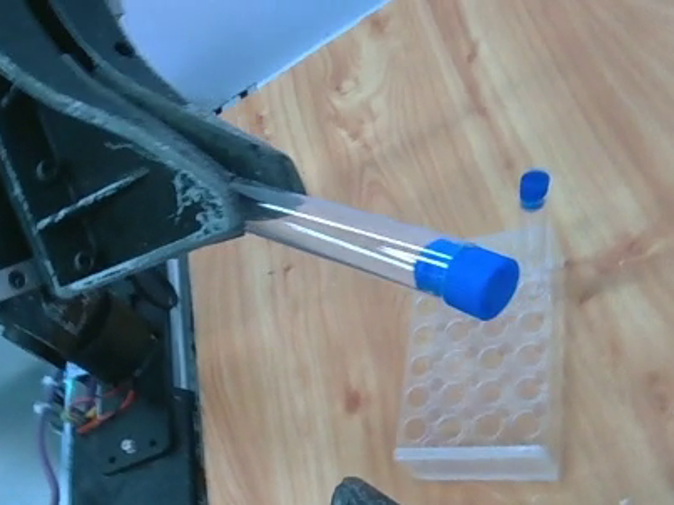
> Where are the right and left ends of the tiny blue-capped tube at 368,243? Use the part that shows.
515,291 and 229,199
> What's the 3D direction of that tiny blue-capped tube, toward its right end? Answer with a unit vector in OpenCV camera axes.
(0.74, 0.27, -0.62)
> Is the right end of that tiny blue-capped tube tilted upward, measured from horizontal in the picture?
No.
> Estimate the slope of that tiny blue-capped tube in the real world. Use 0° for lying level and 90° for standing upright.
2 degrees.
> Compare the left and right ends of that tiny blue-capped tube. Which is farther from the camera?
The left end.
